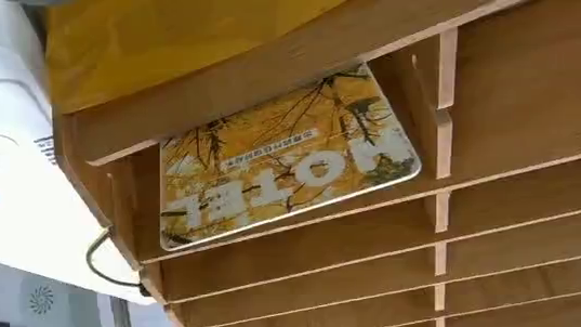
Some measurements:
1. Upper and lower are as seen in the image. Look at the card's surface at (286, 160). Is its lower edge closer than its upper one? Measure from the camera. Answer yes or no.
Yes.
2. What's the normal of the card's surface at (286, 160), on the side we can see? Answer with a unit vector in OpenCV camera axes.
(-0.25, -0.71, -0.66)
